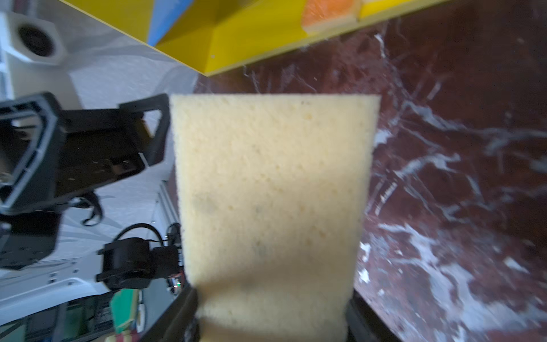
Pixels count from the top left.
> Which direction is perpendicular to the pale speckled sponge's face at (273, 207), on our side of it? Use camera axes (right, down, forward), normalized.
(-0.05, 0.19, -0.98)
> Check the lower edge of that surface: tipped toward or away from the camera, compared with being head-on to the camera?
away
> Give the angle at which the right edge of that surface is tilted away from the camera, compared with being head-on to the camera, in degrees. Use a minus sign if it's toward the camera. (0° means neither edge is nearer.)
-3
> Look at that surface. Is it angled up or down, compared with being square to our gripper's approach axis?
up
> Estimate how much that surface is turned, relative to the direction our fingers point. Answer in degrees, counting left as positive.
6
